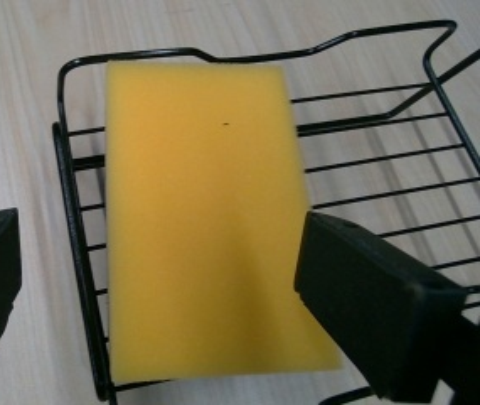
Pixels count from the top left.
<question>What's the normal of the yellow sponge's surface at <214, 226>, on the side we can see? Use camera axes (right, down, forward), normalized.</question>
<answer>x=0.37, y=-0.31, z=-0.88</answer>
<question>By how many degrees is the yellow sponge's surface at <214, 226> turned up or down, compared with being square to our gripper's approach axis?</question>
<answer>36 deg up</answer>
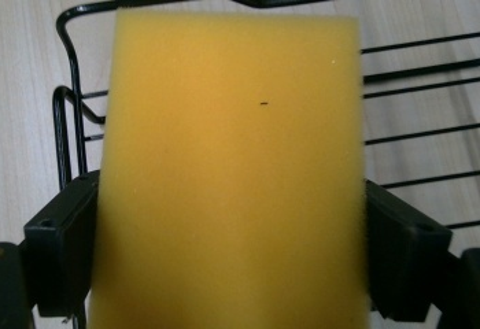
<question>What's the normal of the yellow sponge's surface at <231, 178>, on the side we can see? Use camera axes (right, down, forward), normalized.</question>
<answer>x=0.16, y=-0.09, z=-0.98</answer>
